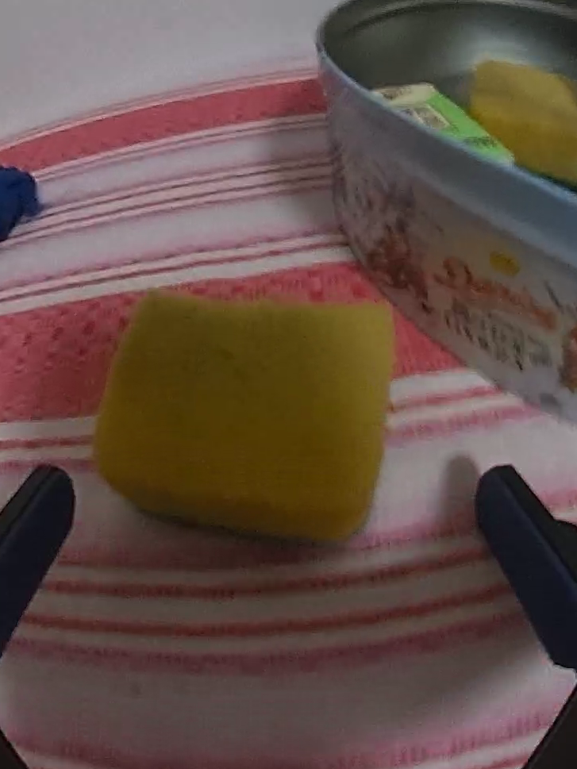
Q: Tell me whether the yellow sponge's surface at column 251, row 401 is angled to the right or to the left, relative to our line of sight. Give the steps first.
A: Normal (right, down, forward): x=-0.11, y=-0.49, z=-0.87
Result: left
